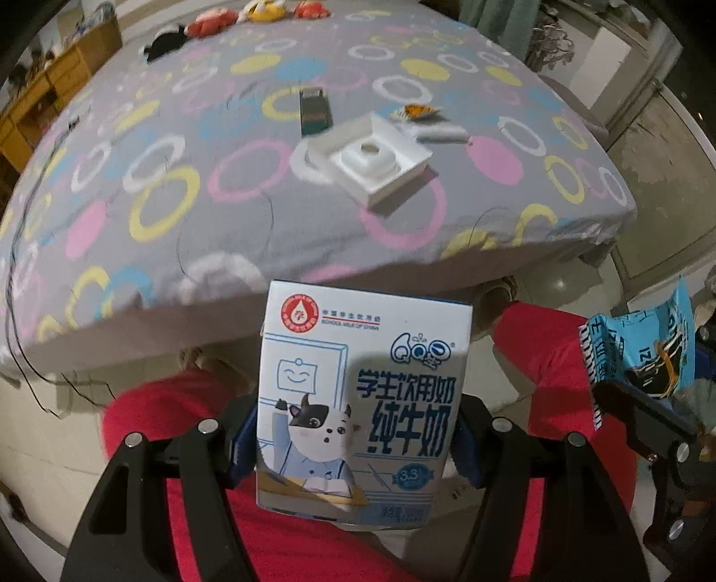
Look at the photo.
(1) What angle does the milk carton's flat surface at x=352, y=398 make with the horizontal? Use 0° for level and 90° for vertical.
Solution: 15 deg
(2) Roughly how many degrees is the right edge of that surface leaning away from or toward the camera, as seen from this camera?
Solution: 0 deg
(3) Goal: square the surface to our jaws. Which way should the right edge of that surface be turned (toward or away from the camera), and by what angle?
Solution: 0 deg
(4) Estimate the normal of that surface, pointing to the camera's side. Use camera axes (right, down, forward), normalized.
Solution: x=0.02, y=-0.09, z=-1.00
